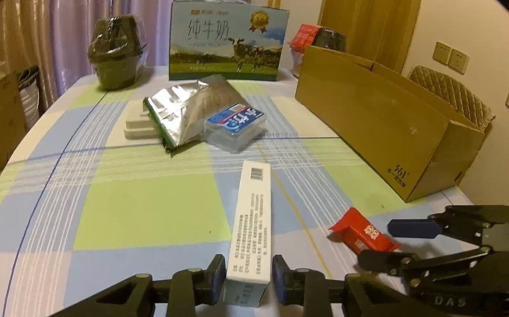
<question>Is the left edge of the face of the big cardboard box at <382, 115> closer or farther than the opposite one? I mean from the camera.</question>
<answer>farther</answer>
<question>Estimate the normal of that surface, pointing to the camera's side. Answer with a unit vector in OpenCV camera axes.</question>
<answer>x=-0.93, y=0.12, z=-0.35</answer>
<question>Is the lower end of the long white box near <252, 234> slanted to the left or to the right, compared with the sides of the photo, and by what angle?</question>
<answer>to the left by 3°</answer>
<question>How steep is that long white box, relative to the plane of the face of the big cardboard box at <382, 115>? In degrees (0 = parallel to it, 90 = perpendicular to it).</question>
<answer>23°</answer>
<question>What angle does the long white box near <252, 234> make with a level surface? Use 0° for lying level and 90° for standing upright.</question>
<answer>2°</answer>
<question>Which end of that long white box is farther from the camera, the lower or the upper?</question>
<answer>the upper end</answer>
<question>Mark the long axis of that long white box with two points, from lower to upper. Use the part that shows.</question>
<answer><248, 306> and <256, 161></answer>
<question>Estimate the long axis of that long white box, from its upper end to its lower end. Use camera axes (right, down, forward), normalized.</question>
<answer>x=-0.04, y=0.53, z=-0.85</answer>
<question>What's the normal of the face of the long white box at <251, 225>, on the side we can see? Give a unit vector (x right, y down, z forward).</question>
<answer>x=0.13, y=-0.85, z=-0.51</answer>
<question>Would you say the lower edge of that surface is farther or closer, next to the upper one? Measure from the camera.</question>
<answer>closer</answer>
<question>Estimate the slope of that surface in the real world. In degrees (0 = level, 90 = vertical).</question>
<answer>4°</answer>
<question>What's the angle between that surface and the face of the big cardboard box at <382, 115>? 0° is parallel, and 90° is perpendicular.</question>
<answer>87°</answer>
